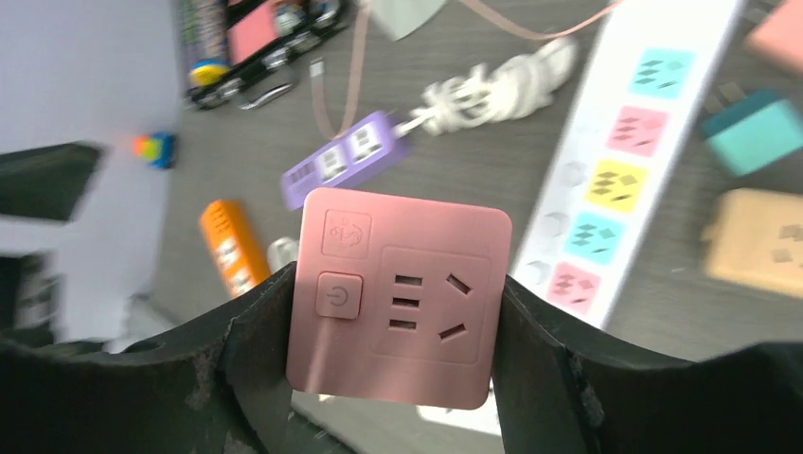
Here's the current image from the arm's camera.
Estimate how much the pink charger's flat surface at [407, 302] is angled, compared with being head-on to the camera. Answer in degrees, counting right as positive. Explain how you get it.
Normal (right, down, forward): (-0.02, 0.07, -1.00)
Result: 0

